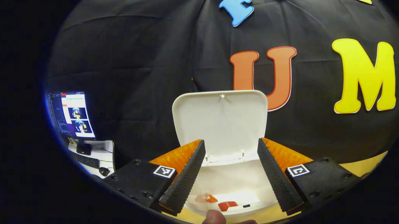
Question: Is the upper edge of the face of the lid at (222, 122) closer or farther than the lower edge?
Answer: closer

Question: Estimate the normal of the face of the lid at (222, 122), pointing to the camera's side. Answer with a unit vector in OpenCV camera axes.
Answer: x=0.03, y=0.38, z=-0.92

